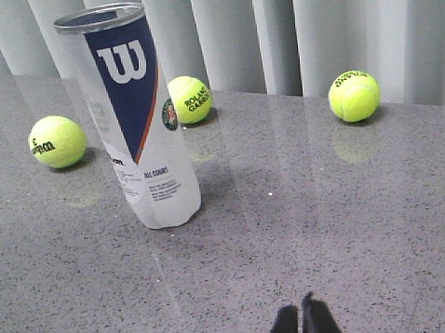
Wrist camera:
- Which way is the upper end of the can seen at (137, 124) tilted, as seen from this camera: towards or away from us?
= Towards us
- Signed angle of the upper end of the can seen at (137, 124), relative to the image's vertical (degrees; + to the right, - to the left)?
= -19
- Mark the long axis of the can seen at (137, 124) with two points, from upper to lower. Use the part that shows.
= (96, 7) and (172, 227)
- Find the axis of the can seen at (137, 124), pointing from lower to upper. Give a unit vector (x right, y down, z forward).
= x=-0.18, y=-0.82, z=-0.54
